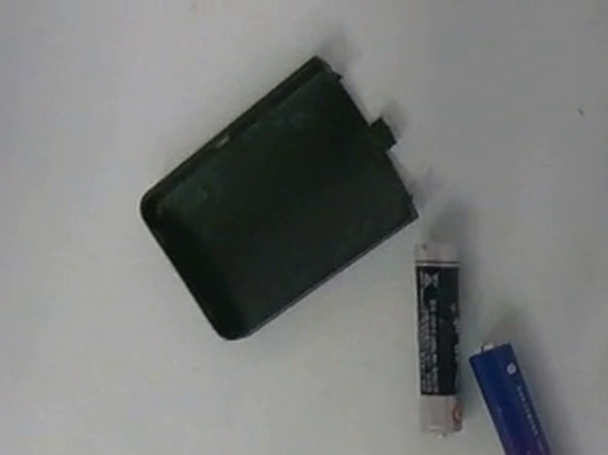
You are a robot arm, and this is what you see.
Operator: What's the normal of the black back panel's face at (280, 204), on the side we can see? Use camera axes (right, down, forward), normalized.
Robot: [-0.44, -0.02, -0.90]
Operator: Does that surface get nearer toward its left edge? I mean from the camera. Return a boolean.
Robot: false
